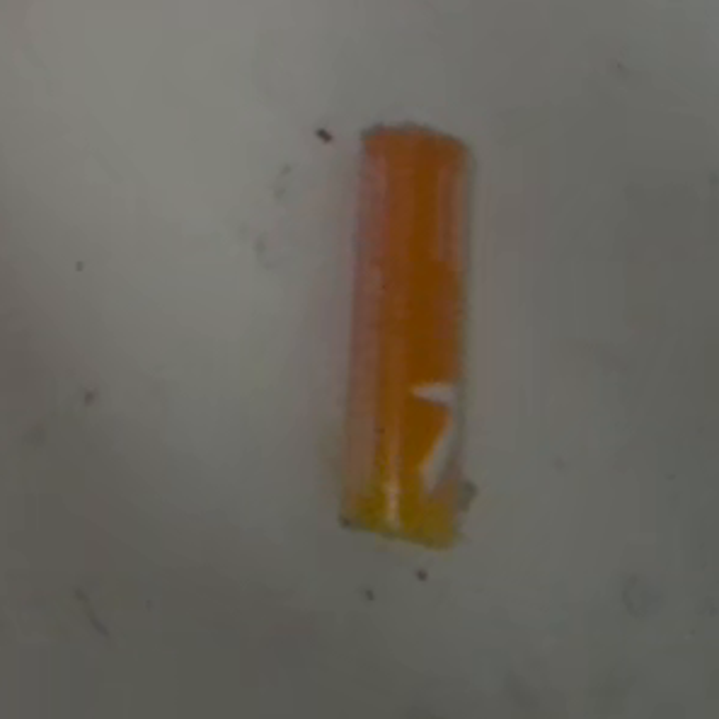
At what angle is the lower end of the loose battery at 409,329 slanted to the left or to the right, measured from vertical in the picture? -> 1 degree right
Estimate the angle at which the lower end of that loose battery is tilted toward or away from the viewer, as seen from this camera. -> 5 degrees toward
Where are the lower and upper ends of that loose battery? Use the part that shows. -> 411,545 and 407,124
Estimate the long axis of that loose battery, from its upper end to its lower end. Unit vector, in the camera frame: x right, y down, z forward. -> (-0.08, 0.99, -0.07)
